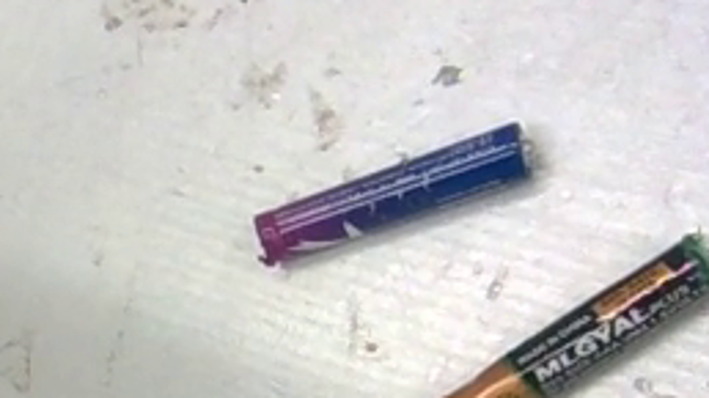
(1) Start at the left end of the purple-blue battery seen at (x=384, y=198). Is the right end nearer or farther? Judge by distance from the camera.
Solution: nearer
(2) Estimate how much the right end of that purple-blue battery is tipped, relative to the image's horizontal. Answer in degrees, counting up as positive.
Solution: 19
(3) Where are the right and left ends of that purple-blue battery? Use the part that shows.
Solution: (x=527, y=150) and (x=257, y=242)
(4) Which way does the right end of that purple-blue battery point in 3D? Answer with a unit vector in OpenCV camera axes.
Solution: (0.94, -0.29, -0.18)
